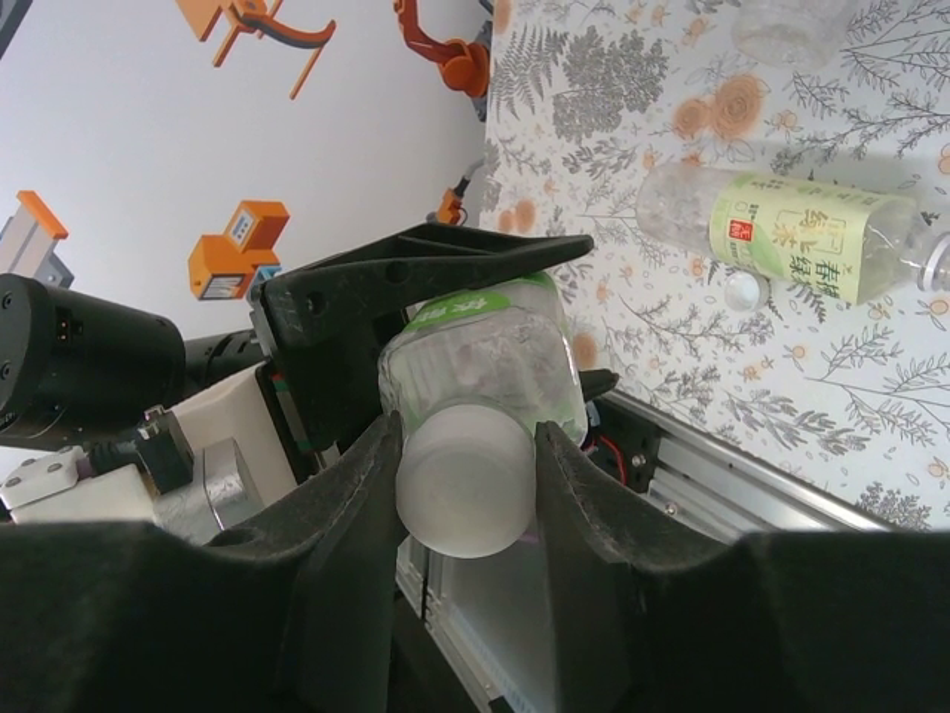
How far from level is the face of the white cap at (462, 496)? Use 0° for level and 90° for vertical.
59 deg
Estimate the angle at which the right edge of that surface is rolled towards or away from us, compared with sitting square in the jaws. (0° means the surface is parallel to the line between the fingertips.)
1 deg towards us
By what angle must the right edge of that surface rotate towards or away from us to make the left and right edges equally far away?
turn it 3 deg away from us
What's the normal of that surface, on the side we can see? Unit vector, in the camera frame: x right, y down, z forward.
x=-0.02, y=0.05, z=-1.00
